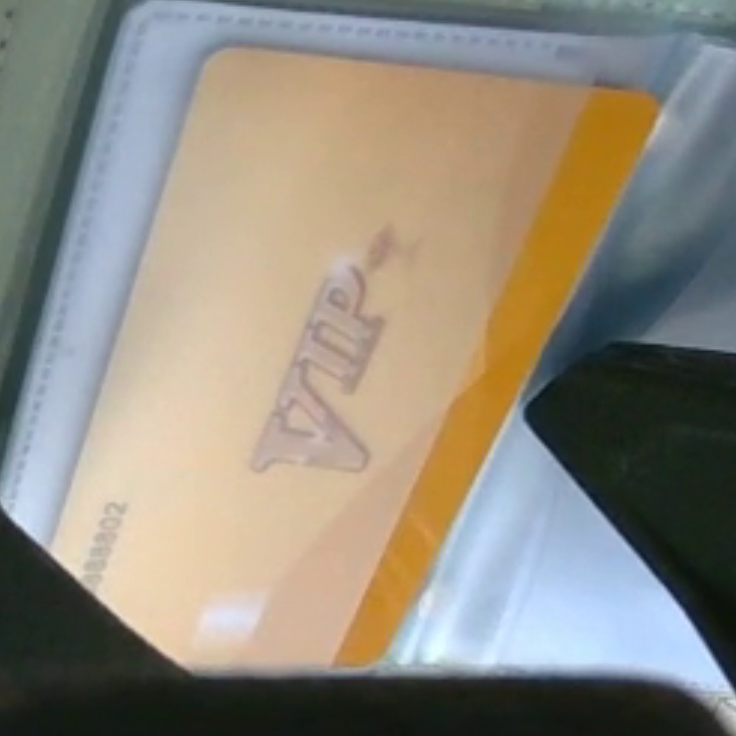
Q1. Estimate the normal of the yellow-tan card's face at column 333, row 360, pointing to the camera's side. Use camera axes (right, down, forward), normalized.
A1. (0.43, 0.54, -0.72)

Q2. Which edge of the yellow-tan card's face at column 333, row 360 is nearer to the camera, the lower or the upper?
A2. Upper

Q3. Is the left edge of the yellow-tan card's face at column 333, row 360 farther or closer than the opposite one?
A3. Closer

